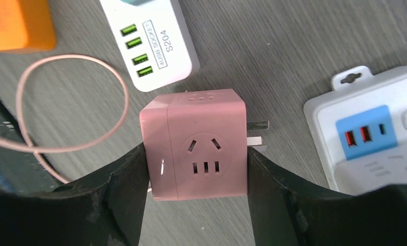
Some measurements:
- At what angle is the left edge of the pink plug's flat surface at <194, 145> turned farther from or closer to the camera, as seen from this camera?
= farther from the camera by 3 deg
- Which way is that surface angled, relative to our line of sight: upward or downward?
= downward
